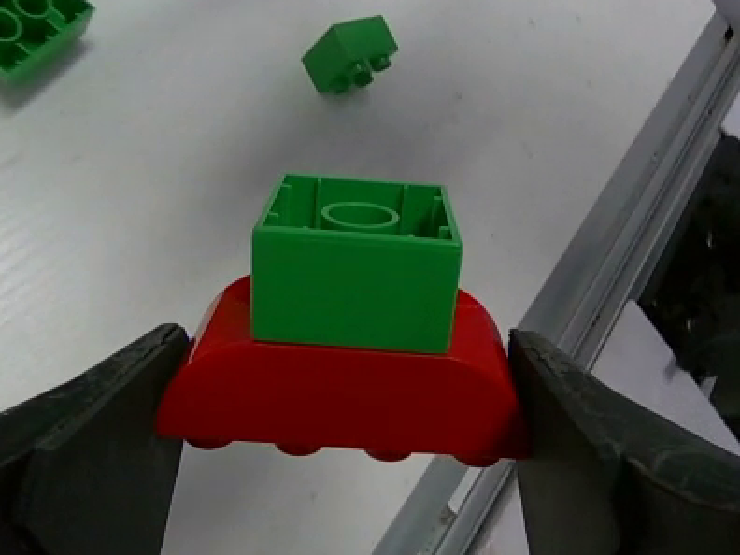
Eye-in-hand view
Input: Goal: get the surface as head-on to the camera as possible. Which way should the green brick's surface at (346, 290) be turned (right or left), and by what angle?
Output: Turn it right by 3 degrees
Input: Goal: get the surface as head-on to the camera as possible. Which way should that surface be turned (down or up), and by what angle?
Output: Turn it up by 22 degrees
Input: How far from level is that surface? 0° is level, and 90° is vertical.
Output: 50 degrees
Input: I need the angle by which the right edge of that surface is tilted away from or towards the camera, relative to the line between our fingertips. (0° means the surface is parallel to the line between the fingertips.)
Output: 0 degrees
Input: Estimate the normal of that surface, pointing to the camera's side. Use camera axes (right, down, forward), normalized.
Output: [-0.02, 0.35, -0.93]
